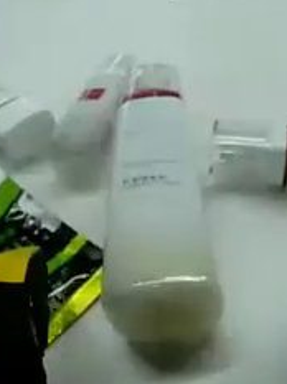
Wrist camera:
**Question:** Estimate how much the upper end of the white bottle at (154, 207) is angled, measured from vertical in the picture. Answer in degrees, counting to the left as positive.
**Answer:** 4

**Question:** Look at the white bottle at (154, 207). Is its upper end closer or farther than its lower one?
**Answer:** Farther.

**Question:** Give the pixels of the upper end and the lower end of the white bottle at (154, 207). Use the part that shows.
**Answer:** (146, 64) and (167, 348)

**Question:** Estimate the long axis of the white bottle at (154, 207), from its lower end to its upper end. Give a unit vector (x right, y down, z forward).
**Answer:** x=-0.02, y=-0.71, z=0.70

